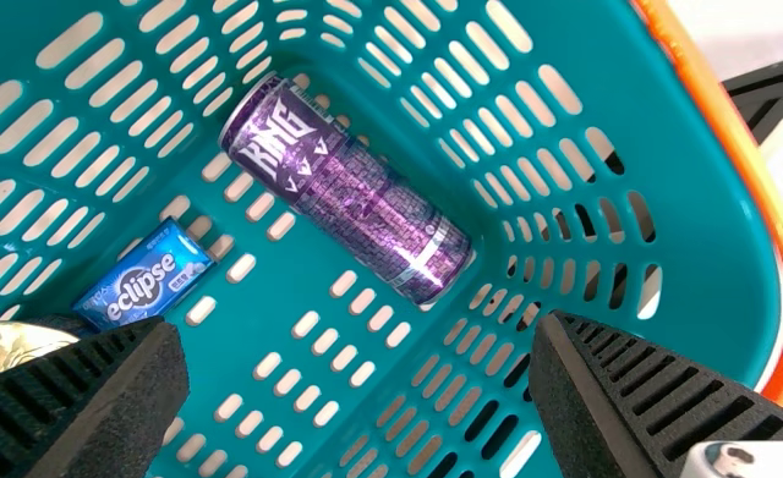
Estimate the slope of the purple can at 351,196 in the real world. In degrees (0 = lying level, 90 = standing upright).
2 deg.
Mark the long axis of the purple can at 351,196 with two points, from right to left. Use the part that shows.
453,282 and 239,102
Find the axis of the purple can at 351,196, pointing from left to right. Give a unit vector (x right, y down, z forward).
(0.75, 0.62, 0.23)
